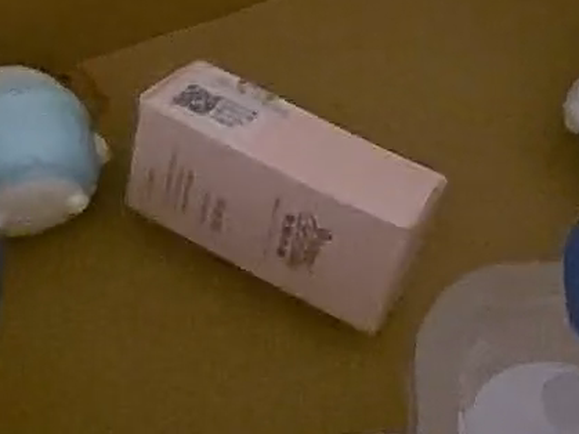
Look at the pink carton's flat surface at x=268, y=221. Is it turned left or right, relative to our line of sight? left
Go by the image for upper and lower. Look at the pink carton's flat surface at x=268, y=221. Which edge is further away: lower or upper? the lower edge
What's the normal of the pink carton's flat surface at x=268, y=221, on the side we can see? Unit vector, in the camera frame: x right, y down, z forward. x=-0.42, y=0.47, z=-0.77
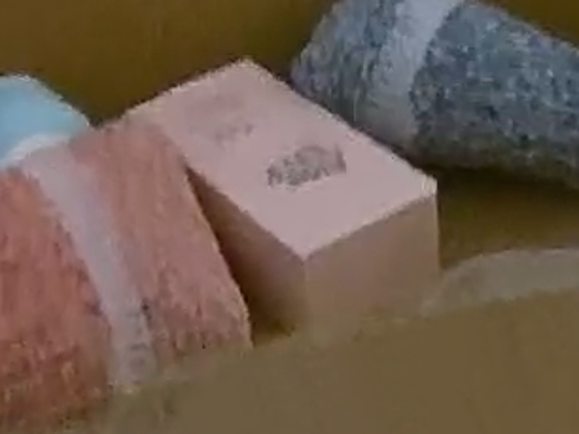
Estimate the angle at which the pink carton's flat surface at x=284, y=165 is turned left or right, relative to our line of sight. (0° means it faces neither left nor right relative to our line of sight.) left by 8 degrees
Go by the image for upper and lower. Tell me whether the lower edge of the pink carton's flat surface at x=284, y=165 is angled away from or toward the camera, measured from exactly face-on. toward the camera
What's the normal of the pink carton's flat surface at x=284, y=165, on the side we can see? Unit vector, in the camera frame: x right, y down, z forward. x=-0.08, y=-0.80, z=-0.60
